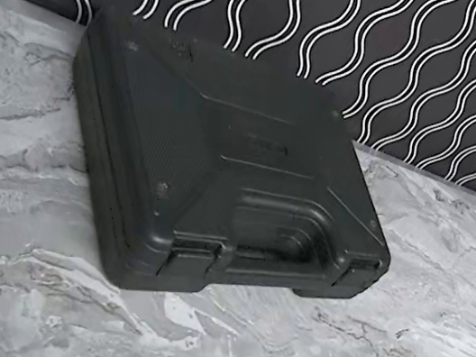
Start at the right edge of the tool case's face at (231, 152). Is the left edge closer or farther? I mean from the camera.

Closer.

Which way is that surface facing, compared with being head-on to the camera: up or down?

Up.

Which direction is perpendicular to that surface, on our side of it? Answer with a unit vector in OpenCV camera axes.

(0.52, -0.55, -0.65)

